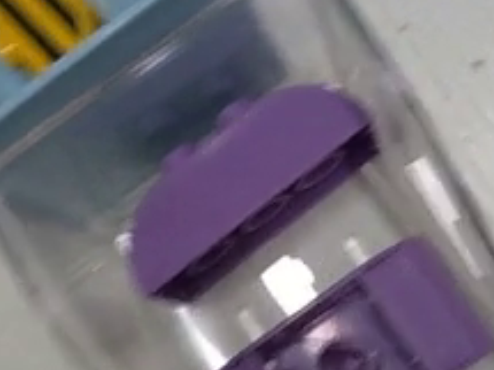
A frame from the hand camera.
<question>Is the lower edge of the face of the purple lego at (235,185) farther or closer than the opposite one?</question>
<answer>closer</answer>
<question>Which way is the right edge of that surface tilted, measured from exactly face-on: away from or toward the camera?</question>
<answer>toward</answer>
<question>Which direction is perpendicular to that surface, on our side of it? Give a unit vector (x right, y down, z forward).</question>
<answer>x=-0.20, y=-0.20, z=-0.96</answer>
